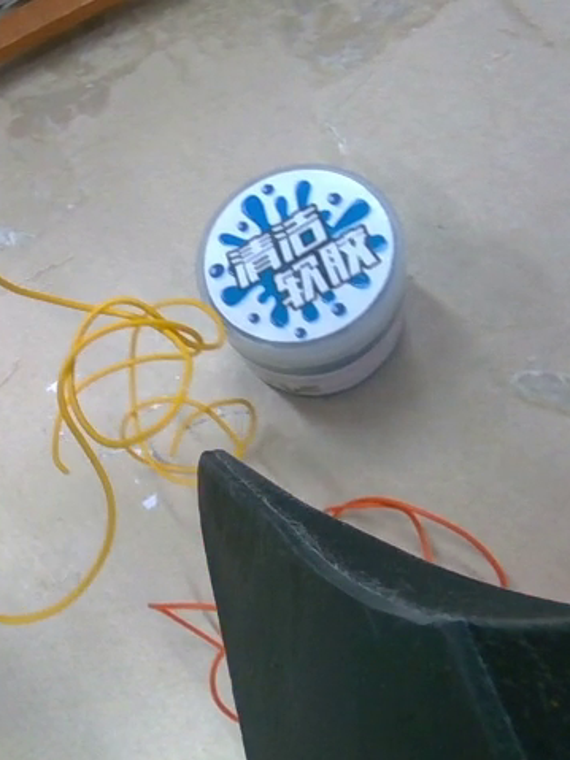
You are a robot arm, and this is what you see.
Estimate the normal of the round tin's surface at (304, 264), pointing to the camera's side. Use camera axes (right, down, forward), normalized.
(-0.14, -0.21, -0.97)
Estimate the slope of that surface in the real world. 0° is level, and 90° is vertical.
0 degrees
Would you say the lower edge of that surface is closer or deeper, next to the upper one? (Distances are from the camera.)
closer
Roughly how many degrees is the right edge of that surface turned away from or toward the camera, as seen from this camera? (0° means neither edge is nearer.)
toward by 7 degrees
